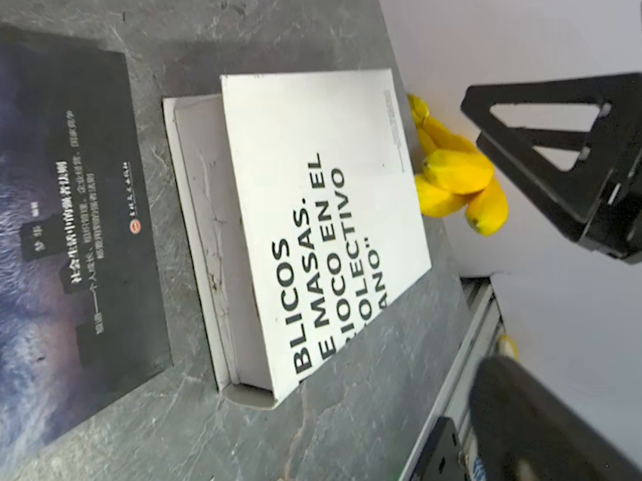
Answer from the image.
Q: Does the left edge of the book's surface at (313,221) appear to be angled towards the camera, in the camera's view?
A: yes
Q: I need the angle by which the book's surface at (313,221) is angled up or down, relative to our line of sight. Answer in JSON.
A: {"direction": "up", "degrees": 6}
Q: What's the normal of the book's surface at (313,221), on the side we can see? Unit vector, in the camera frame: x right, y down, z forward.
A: [0.84, -0.04, -0.54]
